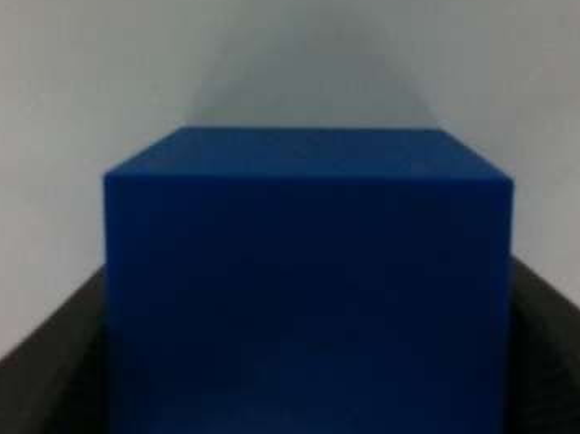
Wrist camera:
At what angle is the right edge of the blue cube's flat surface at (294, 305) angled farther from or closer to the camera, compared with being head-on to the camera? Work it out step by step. Normal (right, down, forward): x=0.00, y=0.20, z=-0.98
Result: 0°
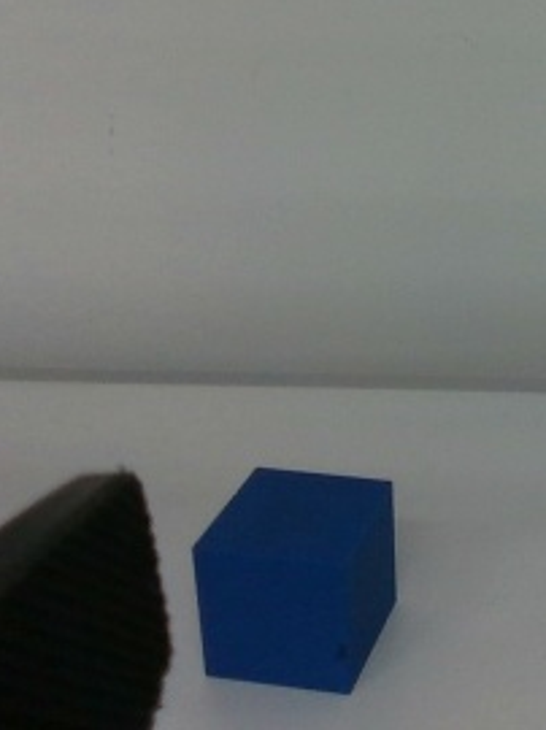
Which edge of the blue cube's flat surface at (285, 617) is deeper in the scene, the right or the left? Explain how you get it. Normal (right, down, forward): x=-0.41, y=0.28, z=-0.87
Result: Left
